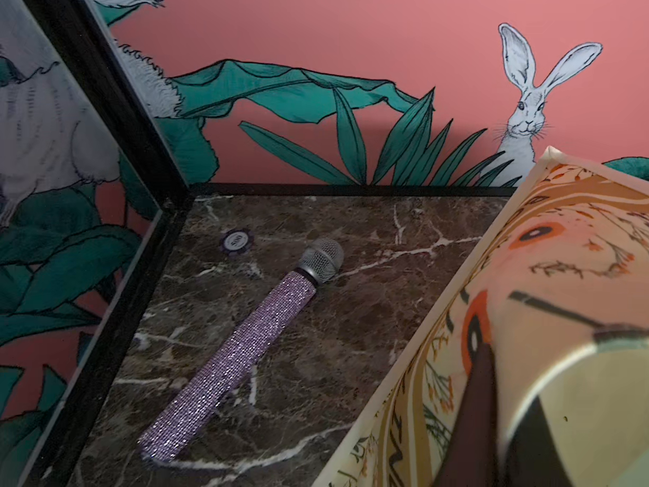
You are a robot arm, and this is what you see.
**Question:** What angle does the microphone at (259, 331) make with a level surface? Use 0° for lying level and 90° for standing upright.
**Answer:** 3 degrees

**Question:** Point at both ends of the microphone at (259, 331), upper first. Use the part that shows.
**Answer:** (337, 242) and (147, 459)

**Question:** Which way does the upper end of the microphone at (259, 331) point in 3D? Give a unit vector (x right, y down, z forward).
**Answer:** (0.63, -0.72, 0.30)

